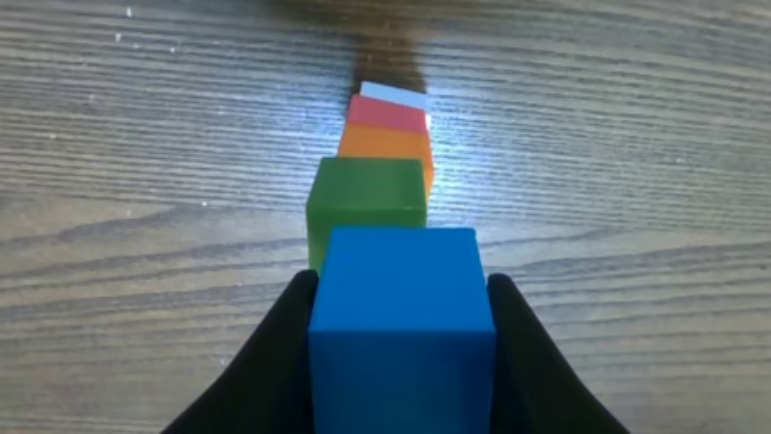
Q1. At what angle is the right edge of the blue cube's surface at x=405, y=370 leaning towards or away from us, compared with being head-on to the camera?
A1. Away from us by 2 deg.

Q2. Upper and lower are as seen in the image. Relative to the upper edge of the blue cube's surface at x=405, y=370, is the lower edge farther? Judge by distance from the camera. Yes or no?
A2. Yes.

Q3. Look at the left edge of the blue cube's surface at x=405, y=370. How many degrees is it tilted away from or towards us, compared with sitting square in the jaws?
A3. Towards us by 2 deg.

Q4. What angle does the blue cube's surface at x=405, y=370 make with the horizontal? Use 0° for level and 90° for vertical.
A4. 3 deg.

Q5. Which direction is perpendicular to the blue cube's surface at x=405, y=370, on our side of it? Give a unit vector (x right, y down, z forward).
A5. (0.00, 0.41, -0.91)

